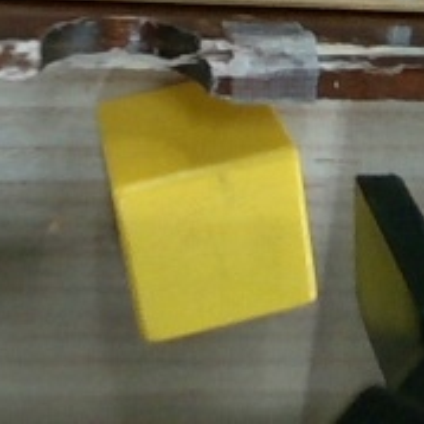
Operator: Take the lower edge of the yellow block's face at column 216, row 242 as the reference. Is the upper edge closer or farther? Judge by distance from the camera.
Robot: closer
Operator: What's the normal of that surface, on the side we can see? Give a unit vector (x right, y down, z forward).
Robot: [0.17, 0.55, -0.82]
